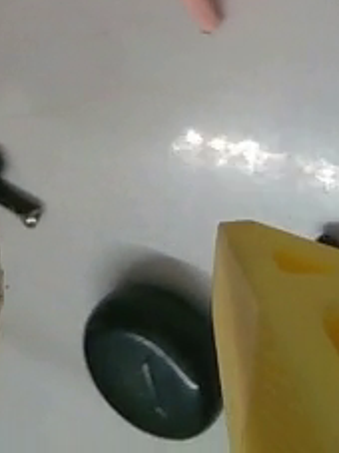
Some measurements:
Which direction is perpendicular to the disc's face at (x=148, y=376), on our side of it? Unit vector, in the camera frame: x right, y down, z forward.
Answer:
[-0.39, 0.50, -0.77]
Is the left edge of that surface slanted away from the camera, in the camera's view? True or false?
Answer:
true
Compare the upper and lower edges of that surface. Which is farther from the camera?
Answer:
lower
